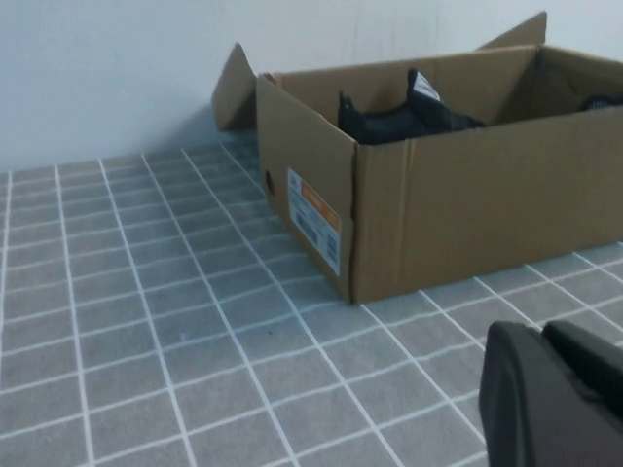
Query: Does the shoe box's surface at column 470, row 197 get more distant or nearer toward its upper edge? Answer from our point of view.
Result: Nearer.
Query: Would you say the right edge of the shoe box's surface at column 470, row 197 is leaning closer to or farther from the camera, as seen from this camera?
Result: Farther.
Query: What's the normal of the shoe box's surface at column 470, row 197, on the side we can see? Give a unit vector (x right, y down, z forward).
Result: [0.37, 0.47, -0.80]
